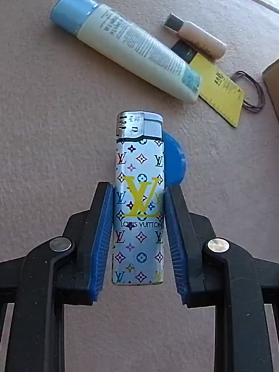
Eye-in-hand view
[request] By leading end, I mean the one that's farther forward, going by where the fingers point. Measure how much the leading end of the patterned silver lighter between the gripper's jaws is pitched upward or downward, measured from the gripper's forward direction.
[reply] Up by 52°.
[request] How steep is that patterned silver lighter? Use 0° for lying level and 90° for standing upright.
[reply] 6°.
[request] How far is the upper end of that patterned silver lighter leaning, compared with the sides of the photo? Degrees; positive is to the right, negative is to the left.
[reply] 3
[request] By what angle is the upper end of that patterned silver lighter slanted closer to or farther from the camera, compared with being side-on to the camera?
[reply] Farther by 7°.
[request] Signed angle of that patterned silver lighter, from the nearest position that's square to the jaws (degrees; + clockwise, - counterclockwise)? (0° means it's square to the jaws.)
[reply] 4
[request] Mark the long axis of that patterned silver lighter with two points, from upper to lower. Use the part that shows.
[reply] x=144, y=111 and x=135, y=286
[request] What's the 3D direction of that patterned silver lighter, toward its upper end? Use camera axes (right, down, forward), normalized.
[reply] x=0.05, y=-0.99, z=0.15
